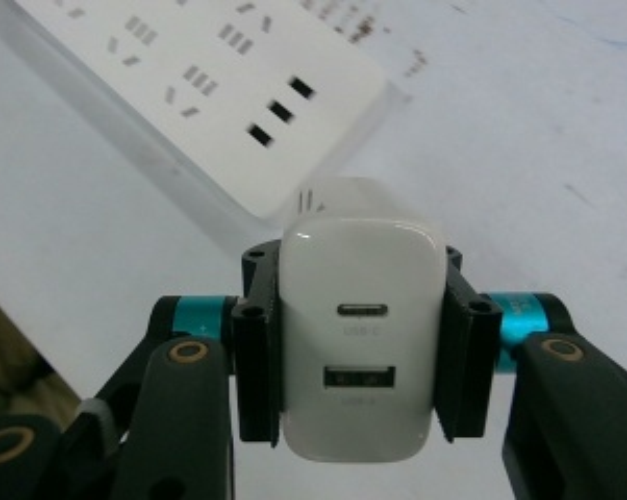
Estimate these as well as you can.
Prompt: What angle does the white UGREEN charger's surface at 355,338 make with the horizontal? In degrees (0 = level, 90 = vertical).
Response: 23 deg

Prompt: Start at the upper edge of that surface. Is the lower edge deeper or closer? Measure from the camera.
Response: deeper

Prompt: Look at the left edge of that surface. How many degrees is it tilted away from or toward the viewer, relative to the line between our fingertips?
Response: 1 deg away from the viewer

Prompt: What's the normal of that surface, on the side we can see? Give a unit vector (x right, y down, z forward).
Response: [0.02, 0.27, -0.96]

